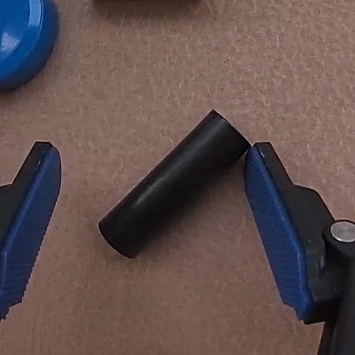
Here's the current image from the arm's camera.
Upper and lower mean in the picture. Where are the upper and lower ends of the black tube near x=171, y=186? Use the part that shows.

x=230, y=124 and x=110, y=245

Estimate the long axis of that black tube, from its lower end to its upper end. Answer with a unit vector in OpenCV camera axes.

x=0.69, y=-0.71, z=-0.11

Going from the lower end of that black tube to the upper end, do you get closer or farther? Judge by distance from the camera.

Closer

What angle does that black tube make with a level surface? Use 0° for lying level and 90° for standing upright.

1°

